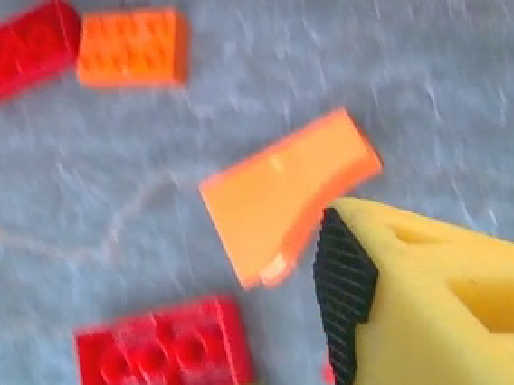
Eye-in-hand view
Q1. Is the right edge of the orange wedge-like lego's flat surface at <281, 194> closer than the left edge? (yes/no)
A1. yes

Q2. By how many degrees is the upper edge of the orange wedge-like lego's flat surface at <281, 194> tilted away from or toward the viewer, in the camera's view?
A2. away from the viewer by 6 degrees

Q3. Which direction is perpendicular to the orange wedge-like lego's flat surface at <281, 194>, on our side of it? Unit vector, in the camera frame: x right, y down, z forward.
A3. (-0.29, -0.10, -0.95)

